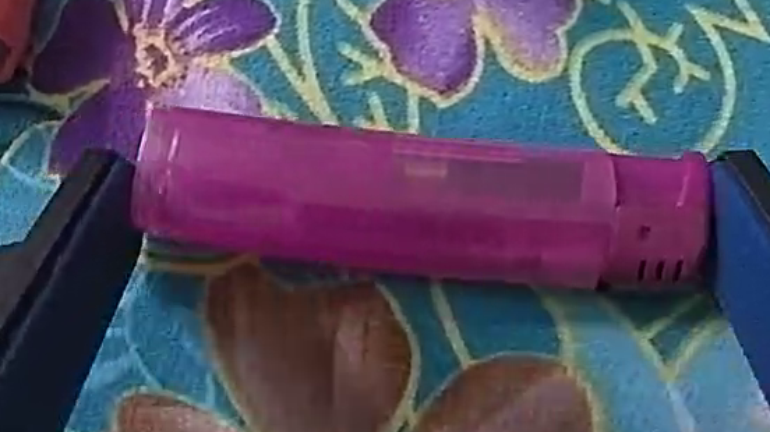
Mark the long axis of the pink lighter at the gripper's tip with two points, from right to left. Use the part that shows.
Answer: (708, 234) and (135, 163)
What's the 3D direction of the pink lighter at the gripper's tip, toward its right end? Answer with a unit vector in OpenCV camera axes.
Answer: (0.99, 0.13, -0.05)
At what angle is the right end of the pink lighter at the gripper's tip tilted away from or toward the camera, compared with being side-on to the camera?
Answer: toward by 1°
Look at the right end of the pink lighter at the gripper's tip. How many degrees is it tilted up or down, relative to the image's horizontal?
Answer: down by 7°
